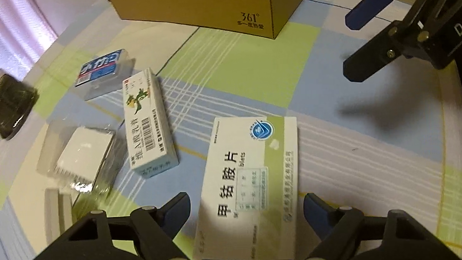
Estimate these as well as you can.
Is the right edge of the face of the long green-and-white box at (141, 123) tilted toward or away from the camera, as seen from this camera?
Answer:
toward the camera
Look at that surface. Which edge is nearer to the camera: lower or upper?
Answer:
the lower edge
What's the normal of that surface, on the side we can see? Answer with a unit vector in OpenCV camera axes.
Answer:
x=-0.18, y=-0.52, z=-0.83
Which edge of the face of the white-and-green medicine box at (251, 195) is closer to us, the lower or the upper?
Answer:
the lower edge
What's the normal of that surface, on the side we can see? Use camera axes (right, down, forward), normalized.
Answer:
x=-0.19, y=-0.52, z=-0.83
